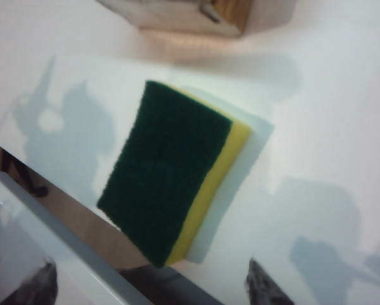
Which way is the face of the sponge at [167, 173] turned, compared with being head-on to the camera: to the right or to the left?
Left
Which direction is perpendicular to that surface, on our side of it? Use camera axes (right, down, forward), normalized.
[-0.60, -0.03, -0.80]
